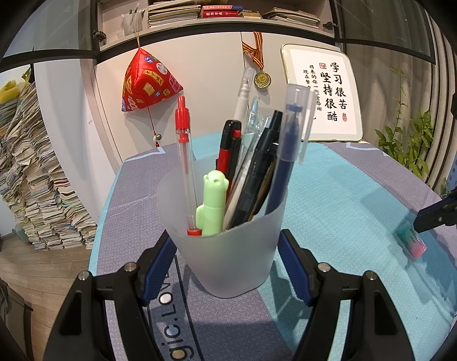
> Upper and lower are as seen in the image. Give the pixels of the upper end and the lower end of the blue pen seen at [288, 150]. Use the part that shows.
[299, 85] and [271, 215]
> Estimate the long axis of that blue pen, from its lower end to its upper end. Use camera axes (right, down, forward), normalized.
(0.08, -0.86, -0.50)
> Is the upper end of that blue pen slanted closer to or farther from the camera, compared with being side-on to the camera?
closer
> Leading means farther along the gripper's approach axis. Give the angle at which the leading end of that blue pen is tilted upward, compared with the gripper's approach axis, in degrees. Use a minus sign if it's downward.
-73
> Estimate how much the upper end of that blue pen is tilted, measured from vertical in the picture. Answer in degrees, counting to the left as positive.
-12
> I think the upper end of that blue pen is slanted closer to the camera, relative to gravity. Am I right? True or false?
false
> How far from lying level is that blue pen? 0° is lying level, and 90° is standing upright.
78°
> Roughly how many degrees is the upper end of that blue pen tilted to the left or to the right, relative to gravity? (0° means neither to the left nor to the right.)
8° right
